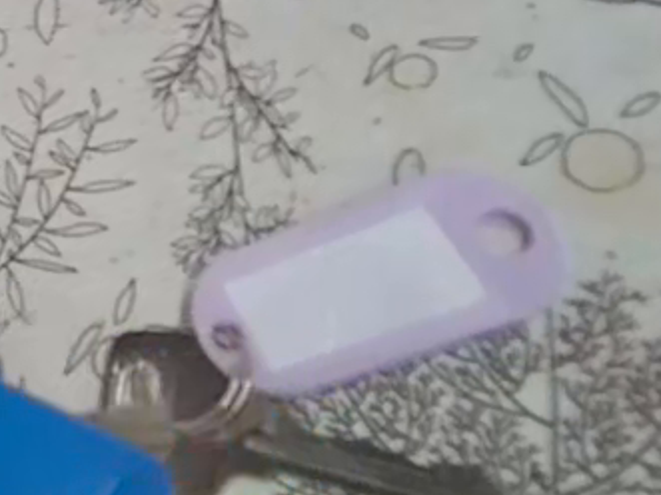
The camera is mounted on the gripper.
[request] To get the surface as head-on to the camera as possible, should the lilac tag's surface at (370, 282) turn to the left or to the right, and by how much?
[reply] Turn it to the right by 4°
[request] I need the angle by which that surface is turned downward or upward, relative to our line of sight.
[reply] Upward by 14°
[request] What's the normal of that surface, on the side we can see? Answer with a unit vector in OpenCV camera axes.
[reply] x=-0.09, y=-0.26, z=-0.96
